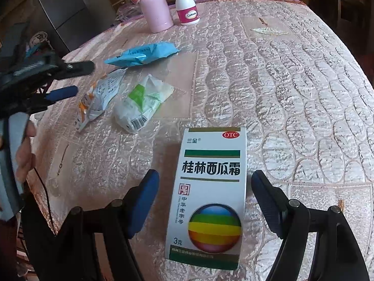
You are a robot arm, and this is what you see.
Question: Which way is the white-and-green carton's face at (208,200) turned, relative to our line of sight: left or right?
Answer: Left.

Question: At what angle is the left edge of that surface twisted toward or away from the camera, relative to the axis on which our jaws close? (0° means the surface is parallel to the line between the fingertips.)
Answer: 13 degrees away.

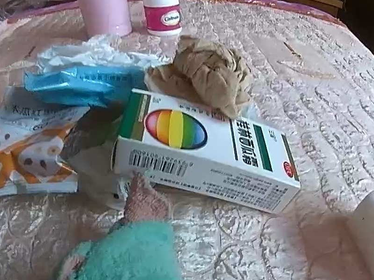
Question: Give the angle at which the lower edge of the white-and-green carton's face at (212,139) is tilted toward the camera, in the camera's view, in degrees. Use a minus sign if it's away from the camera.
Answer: 51

